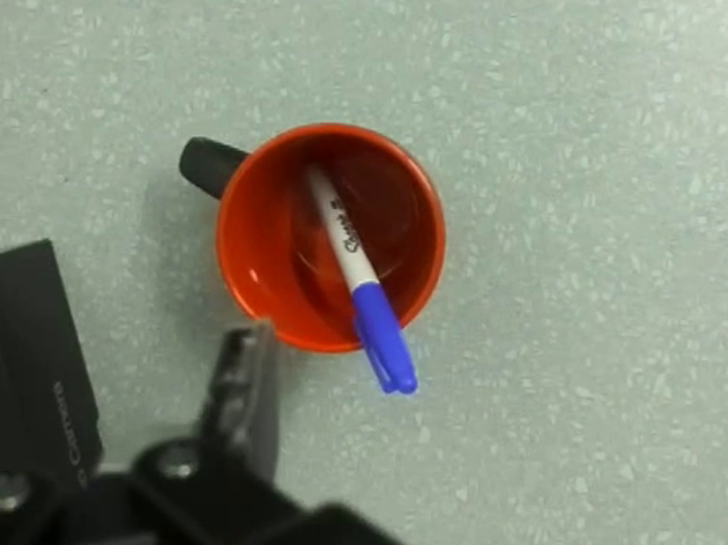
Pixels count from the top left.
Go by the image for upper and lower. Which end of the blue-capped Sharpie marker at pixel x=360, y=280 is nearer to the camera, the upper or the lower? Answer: Lower
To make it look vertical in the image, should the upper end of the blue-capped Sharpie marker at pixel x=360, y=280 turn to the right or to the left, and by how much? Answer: Turn it right by 21°
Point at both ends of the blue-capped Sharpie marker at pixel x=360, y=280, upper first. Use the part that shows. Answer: x=315, y=165 and x=404, y=396
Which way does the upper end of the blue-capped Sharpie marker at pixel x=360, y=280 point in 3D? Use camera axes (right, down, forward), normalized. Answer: [-0.26, -0.67, 0.69]
